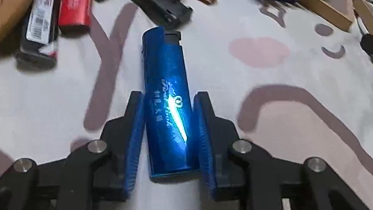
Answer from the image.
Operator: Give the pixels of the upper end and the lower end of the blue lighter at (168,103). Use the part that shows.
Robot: (158,26) and (177,180)
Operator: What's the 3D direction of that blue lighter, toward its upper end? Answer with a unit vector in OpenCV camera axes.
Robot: x=-0.15, y=-0.91, z=0.38
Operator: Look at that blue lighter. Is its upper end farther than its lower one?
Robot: yes
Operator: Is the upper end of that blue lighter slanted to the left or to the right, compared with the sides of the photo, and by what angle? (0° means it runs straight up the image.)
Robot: 7 degrees left
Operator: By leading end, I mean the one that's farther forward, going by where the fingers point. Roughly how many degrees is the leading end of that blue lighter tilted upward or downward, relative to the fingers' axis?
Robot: 36 degrees up
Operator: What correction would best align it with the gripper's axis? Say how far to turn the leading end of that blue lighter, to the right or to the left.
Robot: turn it 8 degrees right
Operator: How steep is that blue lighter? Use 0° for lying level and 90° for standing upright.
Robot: 3 degrees
